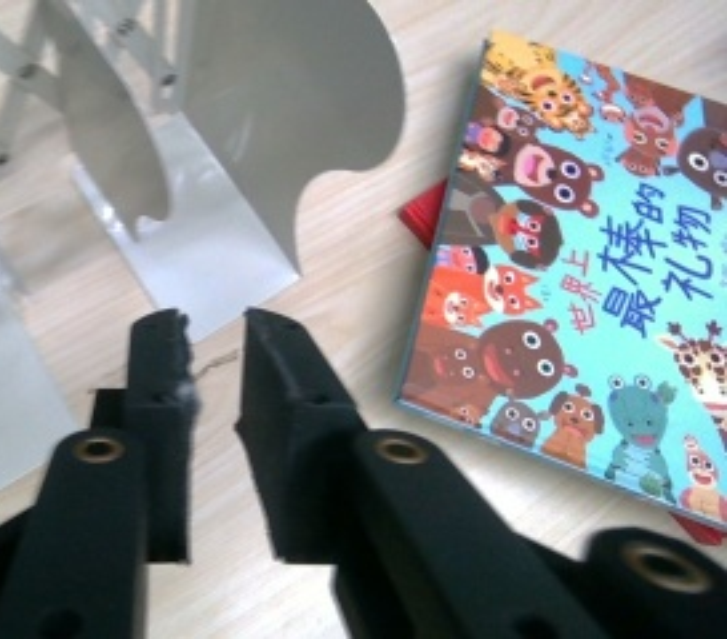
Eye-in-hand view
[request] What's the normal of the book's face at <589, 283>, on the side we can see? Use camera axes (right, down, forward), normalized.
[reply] [0.35, -0.32, -0.88]
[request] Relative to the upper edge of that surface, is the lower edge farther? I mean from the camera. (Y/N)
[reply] N
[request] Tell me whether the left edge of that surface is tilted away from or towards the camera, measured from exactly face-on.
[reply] Towards
